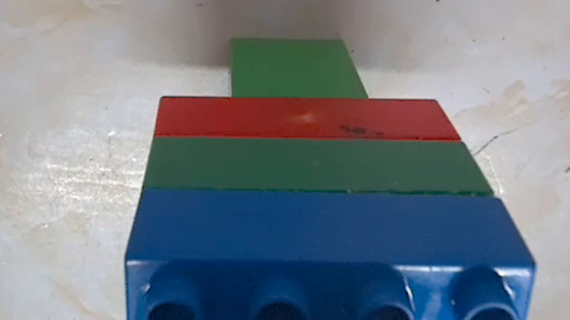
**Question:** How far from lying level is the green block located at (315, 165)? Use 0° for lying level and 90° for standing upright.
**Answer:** 3 deg

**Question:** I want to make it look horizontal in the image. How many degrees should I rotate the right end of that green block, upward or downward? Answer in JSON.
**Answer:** {"turn": "up", "degrees": 1}

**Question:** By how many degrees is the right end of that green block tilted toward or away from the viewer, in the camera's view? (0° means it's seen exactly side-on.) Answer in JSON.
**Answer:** {"direction": "away", "degrees": 6}

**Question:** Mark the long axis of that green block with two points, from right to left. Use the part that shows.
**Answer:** (490, 167) and (145, 163)

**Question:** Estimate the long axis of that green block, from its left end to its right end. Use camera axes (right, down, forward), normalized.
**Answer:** x=1.00, y=0.01, z=0.06

